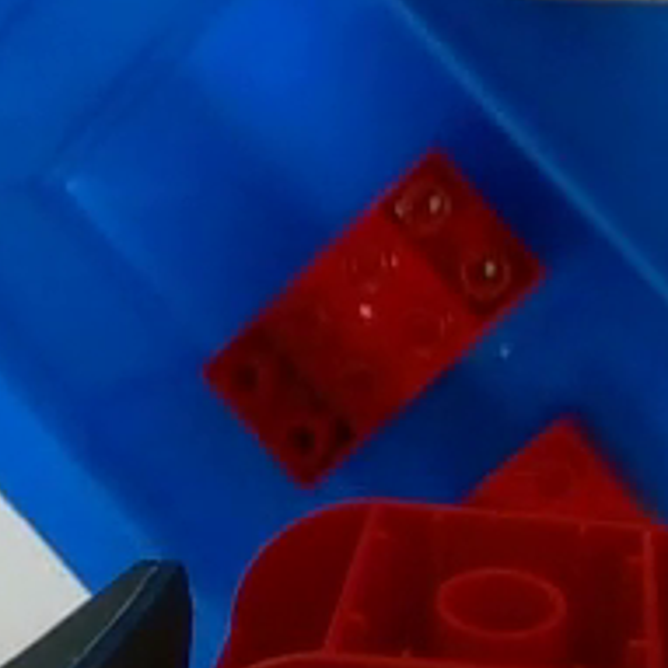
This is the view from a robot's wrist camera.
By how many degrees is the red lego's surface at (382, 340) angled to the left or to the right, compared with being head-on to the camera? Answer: 16° to the left
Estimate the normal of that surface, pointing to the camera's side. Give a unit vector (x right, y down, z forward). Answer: x=-0.30, y=0.10, z=-0.95
